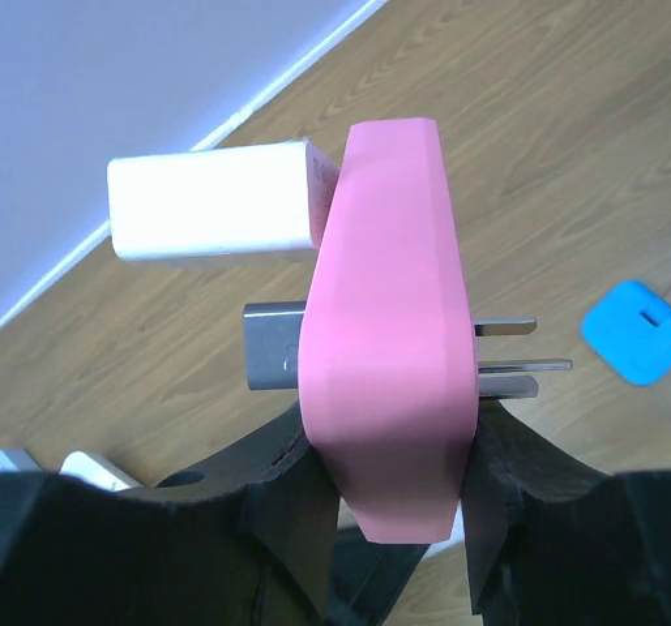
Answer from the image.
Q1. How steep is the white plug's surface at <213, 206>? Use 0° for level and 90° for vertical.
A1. 21°

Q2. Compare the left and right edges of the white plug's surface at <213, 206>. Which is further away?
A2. left

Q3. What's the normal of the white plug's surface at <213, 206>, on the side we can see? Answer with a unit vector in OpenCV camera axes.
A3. [-0.26, -0.01, -0.97]

